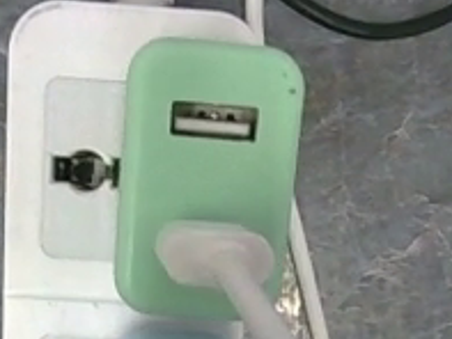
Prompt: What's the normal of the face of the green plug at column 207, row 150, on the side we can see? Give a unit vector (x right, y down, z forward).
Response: (0.10, -0.02, -0.99)

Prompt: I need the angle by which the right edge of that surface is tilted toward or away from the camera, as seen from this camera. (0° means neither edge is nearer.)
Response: away from the camera by 5 deg

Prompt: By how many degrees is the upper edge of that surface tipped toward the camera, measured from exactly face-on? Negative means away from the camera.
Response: -3

